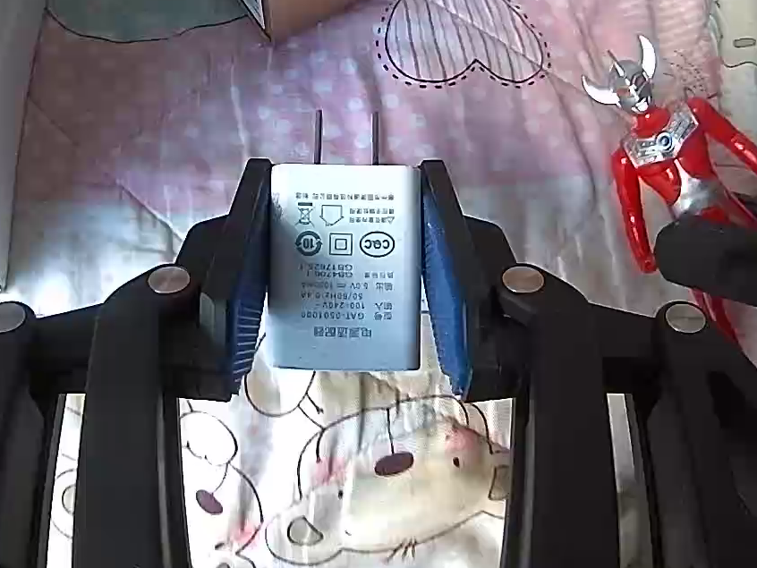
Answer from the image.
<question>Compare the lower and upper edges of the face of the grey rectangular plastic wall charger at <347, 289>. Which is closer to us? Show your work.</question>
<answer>Normal (right, down, forward): [0.00, 0.25, -0.97]
Result: The upper edge</answer>
